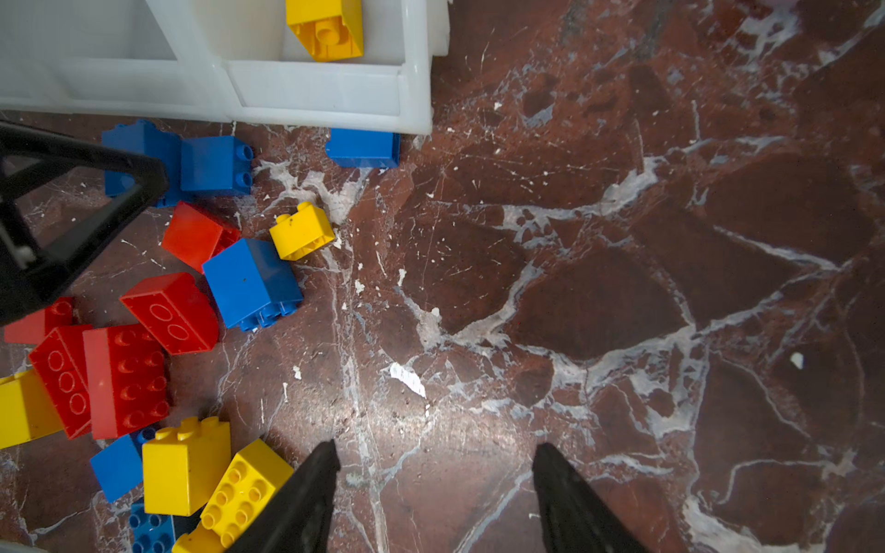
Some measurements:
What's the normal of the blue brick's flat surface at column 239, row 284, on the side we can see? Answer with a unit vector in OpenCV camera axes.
[-0.16, -0.01, -0.99]
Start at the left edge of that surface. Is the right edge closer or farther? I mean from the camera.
Closer
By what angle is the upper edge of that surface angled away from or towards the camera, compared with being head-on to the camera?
1 degree towards the camera
